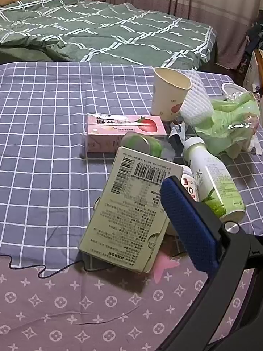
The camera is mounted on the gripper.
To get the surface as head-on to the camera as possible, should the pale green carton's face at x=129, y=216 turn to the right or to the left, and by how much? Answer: turn it 1 deg left
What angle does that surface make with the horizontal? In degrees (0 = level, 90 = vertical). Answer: 32 deg
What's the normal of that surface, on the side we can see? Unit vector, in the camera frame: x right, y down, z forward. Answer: [0.02, -0.14, -0.99]
